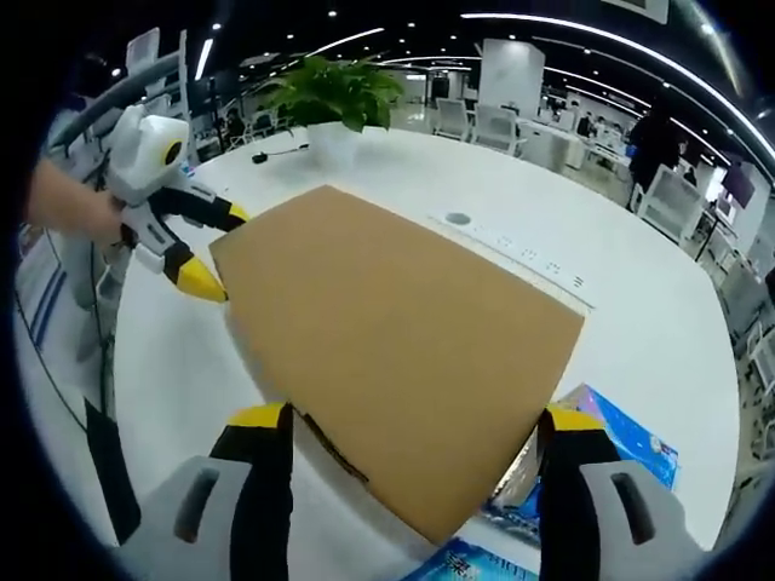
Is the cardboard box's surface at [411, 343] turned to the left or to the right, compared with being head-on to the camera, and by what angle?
0°
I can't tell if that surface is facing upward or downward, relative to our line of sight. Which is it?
Up
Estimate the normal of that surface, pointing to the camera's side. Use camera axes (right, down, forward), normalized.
(-0.06, -0.70, -0.71)
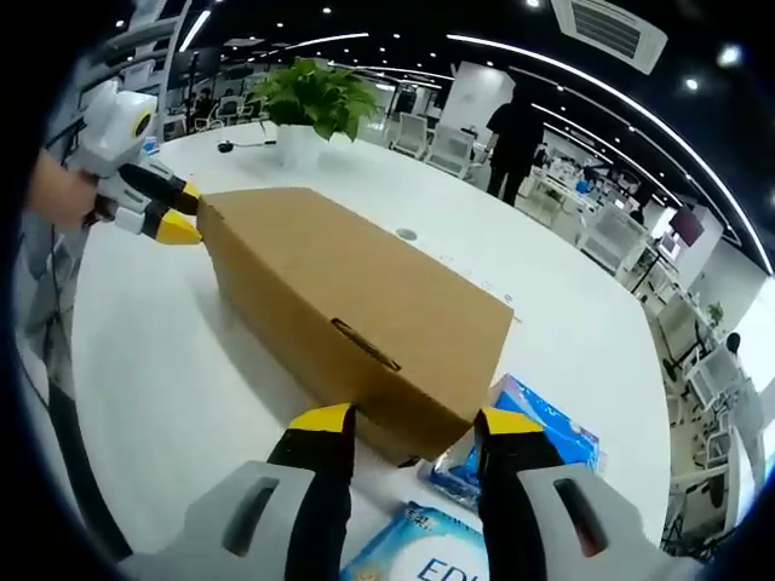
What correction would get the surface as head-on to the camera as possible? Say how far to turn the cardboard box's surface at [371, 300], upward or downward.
Turn it down by 55°
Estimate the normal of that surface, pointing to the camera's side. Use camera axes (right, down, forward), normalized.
(0.31, -0.81, -0.50)
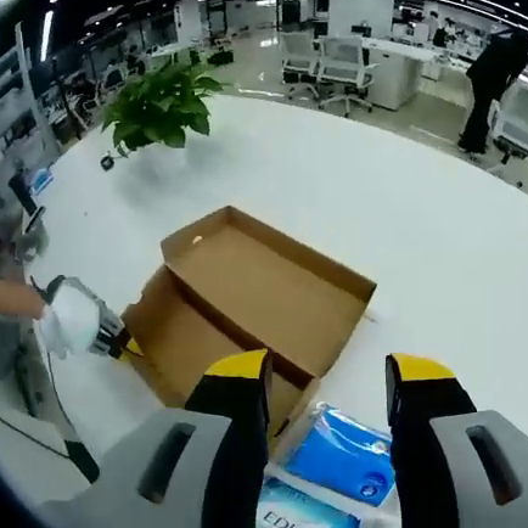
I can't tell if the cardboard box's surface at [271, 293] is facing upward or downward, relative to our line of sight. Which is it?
Up
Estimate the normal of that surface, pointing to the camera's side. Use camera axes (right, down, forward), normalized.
(0.06, -0.74, -0.68)
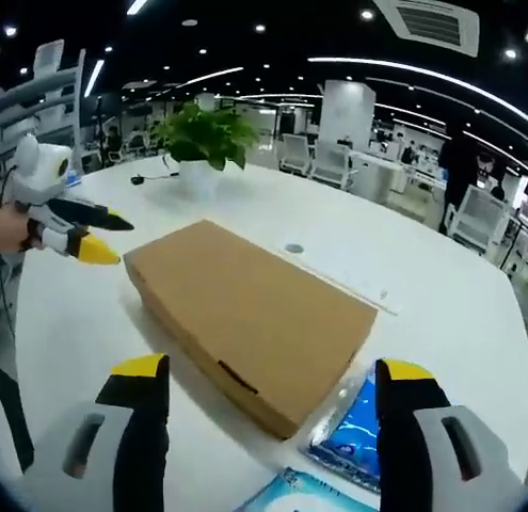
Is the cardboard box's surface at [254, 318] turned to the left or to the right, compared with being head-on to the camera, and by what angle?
Right by 3°
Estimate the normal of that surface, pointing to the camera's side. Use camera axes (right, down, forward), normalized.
(0.07, -0.83, -0.55)
